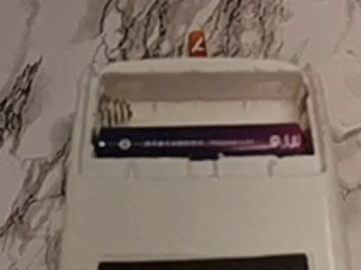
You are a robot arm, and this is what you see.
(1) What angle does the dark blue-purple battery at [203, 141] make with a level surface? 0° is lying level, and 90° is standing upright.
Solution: 20 degrees
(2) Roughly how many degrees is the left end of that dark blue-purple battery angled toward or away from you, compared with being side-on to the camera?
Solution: Toward me by 4 degrees
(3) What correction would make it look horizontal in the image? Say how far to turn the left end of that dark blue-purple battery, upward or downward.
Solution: Turn it upward by 1 degree
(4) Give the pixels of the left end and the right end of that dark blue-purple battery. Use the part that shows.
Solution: [94, 143] and [312, 139]
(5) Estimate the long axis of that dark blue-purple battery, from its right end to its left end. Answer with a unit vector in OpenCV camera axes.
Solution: x=-1.00, y=0.01, z=-0.04
